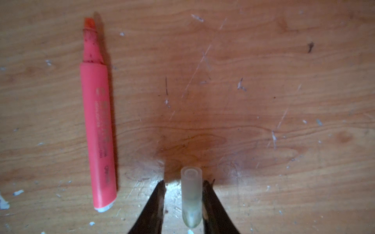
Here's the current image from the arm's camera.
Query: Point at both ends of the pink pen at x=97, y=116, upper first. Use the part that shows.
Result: x=89, y=17 and x=105, y=211
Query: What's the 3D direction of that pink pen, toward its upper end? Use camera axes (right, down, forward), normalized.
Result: (0.01, -0.98, -0.18)
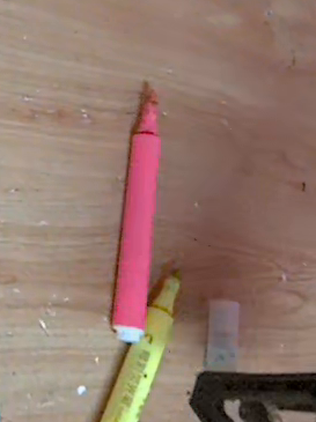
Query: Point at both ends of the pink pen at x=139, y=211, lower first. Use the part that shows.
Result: x=126, y=342 and x=150, y=86
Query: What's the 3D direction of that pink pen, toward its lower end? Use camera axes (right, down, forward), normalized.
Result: (-0.11, 0.97, -0.22)
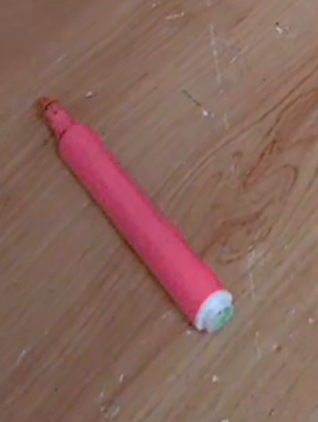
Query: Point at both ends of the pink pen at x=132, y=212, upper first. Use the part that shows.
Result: x=41, y=100 and x=222, y=325
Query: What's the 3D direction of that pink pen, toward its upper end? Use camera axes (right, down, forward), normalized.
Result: (-0.57, -0.64, 0.51)
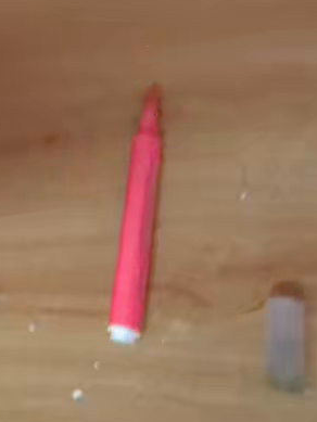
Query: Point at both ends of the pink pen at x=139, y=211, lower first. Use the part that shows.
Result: x=122, y=343 and x=155, y=85
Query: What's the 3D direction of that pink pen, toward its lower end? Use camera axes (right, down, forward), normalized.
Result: (-0.14, 0.95, -0.30)
